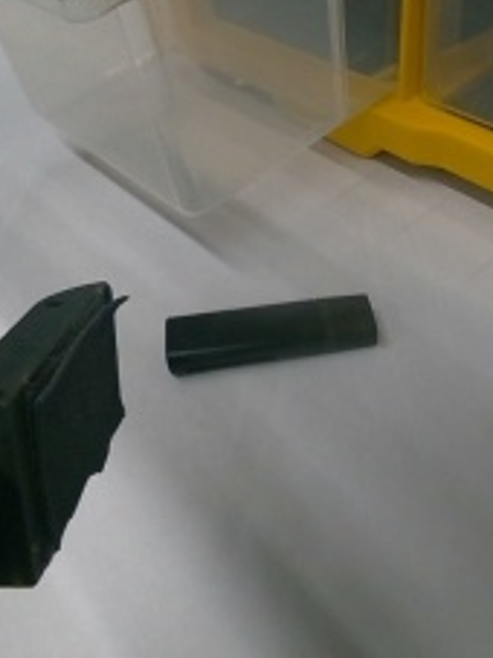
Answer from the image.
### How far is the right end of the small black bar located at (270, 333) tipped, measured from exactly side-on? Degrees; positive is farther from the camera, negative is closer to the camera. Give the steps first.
Ends: right (375, 321); left (165, 344)
Axis, left to right (right, down, forward): [0.99, -0.11, -0.05]
Result: -1

